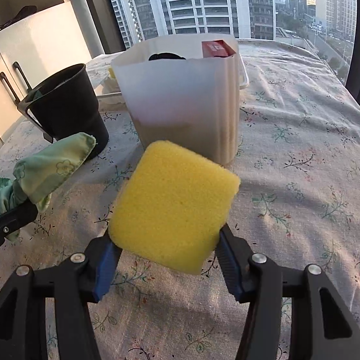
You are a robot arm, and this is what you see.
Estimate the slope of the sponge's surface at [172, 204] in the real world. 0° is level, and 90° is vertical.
30 deg

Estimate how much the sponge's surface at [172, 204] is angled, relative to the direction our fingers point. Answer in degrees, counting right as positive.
8

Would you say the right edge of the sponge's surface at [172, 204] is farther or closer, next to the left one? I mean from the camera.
farther

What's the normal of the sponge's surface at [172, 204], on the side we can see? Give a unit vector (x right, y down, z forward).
(0.18, -0.22, -0.96)

